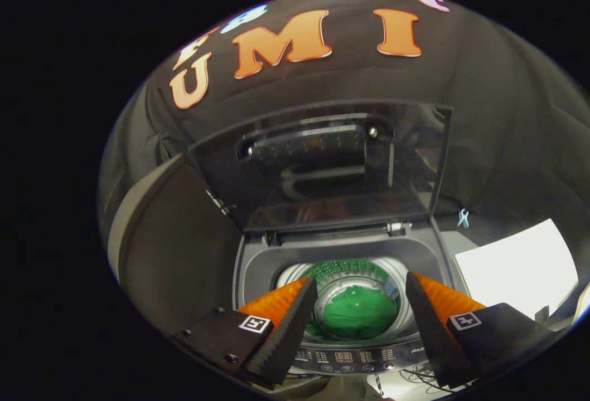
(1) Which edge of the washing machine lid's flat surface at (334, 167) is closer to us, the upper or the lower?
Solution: Upper.
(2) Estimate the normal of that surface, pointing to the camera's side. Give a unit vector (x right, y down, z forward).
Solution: [-0.15, 0.64, -0.75]
